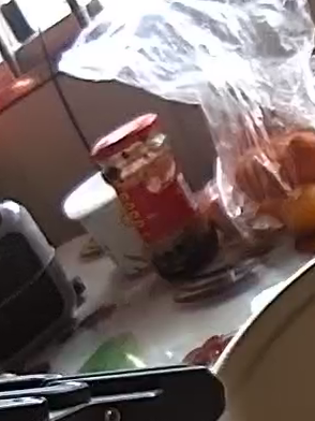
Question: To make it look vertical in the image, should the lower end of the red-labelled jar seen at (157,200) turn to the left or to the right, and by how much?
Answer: turn it 28 deg left

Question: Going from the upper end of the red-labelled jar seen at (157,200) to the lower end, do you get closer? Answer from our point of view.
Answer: no

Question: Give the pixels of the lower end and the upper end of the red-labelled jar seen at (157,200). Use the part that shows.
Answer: (197,273) and (119,127)

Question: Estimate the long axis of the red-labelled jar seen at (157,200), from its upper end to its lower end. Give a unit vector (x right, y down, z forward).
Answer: [0.49, 0.83, 0.27]

